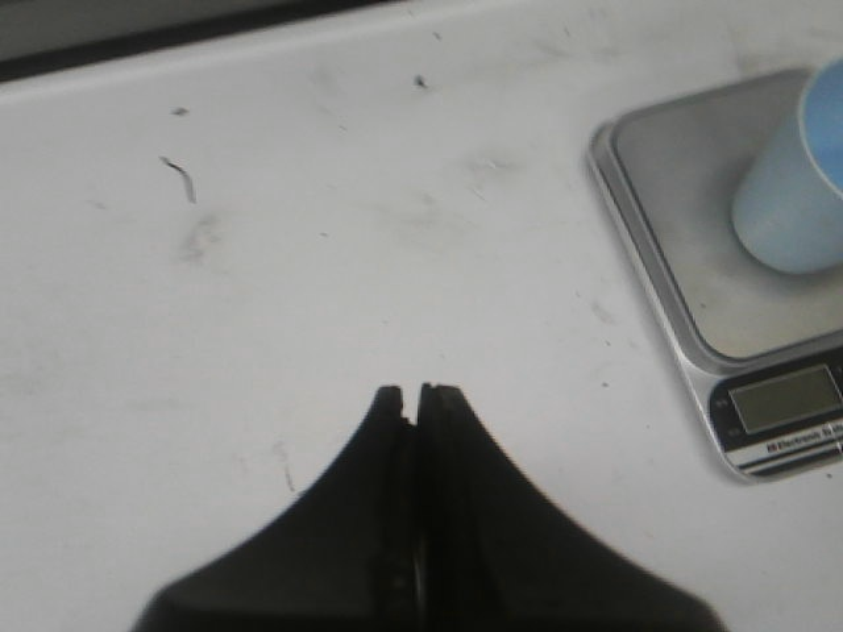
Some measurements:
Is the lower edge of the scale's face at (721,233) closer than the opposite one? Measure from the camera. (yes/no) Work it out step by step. Normal (right, down, forward): (0.02, -0.29, -0.96)
Result: Yes.
